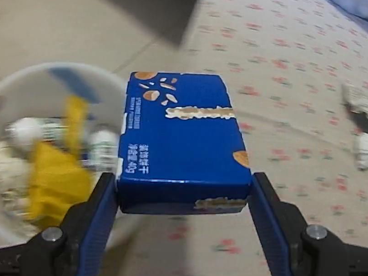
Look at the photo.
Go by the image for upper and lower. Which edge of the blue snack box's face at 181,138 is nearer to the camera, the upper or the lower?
Lower.
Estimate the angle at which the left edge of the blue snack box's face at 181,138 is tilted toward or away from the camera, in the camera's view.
4 degrees toward.
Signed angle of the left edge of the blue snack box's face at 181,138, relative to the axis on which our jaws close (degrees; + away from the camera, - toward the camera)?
-2
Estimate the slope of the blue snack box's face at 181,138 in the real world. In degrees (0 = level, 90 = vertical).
21 degrees.
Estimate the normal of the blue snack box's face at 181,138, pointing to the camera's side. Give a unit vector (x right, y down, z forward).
(0.06, -0.69, -0.72)
